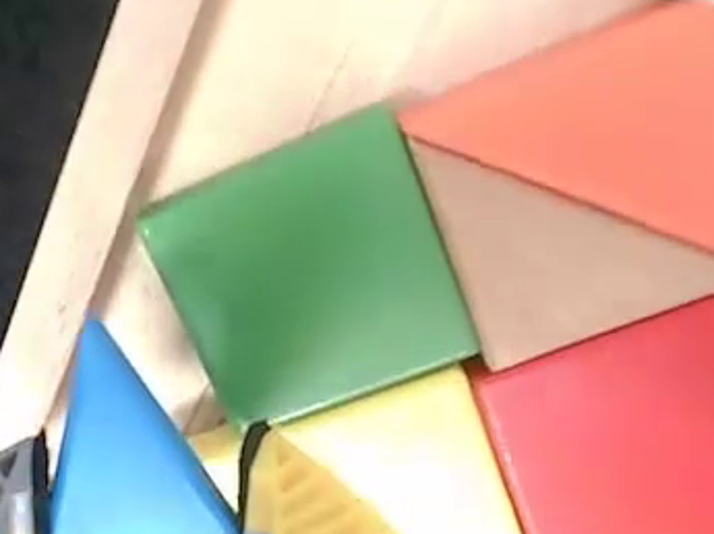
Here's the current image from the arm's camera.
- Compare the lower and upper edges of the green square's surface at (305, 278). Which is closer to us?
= upper
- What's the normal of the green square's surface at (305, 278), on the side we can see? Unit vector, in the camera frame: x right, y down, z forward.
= [0.15, 0.29, -0.94]
